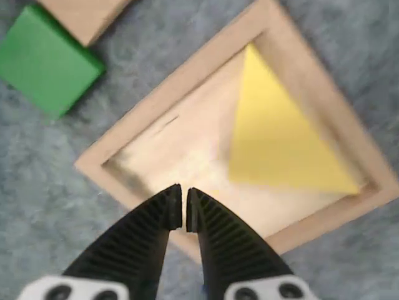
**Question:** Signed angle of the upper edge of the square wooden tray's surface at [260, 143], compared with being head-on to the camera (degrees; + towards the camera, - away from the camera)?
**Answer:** 29

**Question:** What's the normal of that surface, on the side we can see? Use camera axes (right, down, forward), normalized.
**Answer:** (-0.07, 0.50, -0.86)

